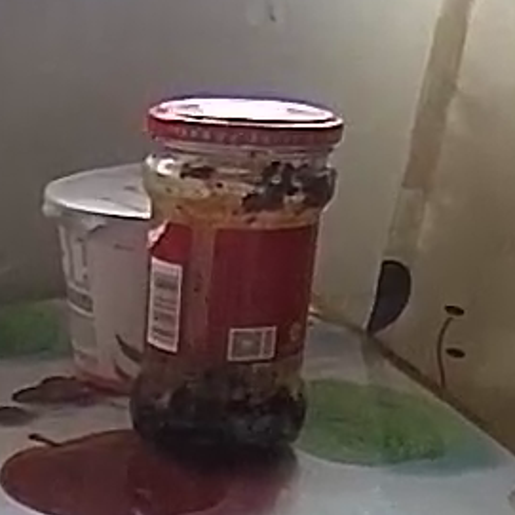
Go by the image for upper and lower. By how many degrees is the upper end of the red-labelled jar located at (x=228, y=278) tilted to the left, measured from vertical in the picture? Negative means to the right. -6
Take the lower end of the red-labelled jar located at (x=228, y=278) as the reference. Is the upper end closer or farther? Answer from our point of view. Closer
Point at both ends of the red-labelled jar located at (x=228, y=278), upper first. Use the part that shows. (x=248, y=96) and (x=211, y=463)
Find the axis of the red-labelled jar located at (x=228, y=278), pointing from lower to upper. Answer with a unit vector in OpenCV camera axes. [0.09, -0.97, -0.24]
